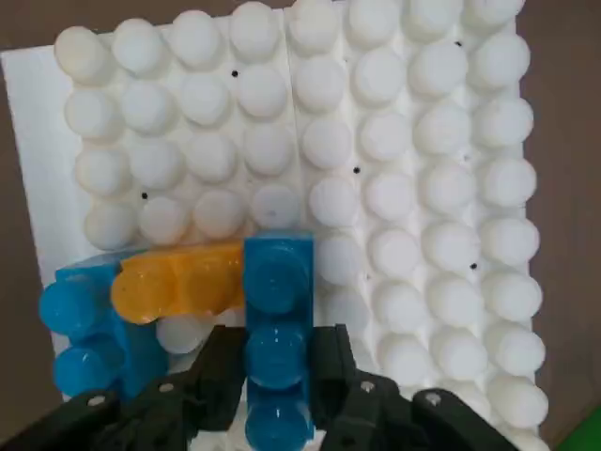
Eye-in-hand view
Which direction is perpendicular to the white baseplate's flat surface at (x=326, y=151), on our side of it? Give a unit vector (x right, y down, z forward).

(-0.04, 0.08, -1.00)

